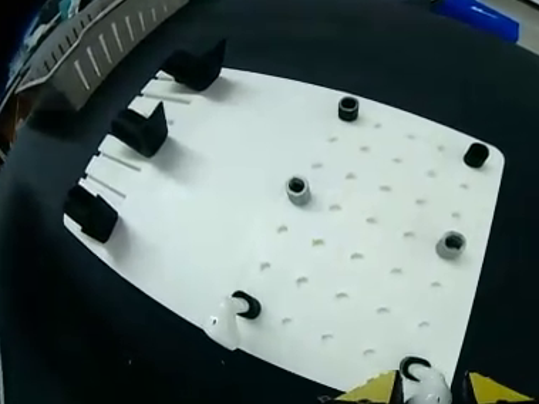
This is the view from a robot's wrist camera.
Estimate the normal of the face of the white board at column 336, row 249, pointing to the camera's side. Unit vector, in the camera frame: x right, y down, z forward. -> x=-0.25, y=-0.46, z=-0.85
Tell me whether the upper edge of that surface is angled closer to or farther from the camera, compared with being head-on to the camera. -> farther
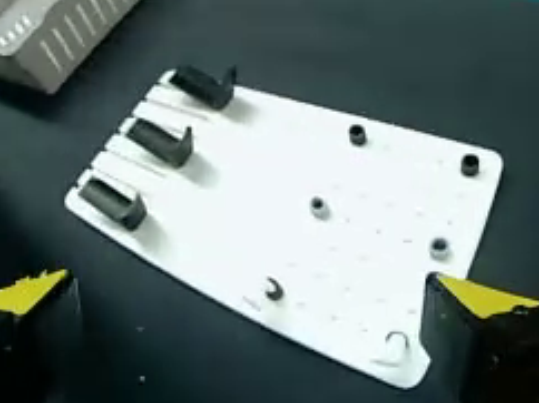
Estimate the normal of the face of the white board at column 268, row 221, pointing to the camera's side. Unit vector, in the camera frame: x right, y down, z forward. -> x=-0.27, y=-0.49, z=-0.83
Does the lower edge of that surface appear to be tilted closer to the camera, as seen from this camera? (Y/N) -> Y
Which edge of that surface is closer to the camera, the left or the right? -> right
